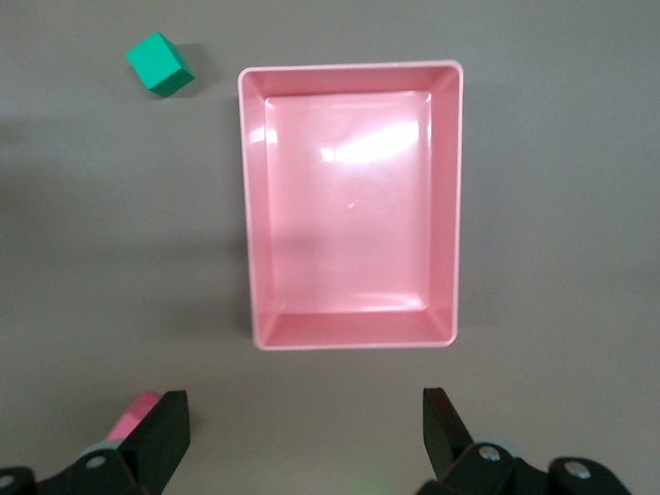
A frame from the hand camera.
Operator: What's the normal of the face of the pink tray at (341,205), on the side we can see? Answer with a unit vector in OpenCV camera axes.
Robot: (-0.03, 0.19, -0.98)
